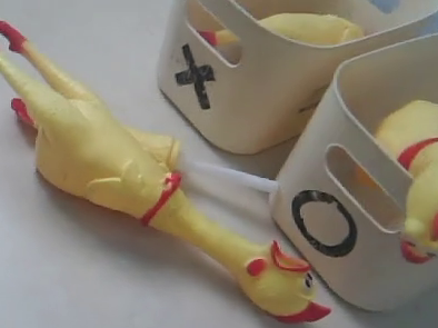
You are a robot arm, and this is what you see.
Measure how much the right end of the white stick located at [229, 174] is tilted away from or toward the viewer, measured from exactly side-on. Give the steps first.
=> Ends: right [277, 188]; left [182, 162]
Axis, left to right (right, down, forward): (0.96, 0.28, -0.08)
Result: 3° toward
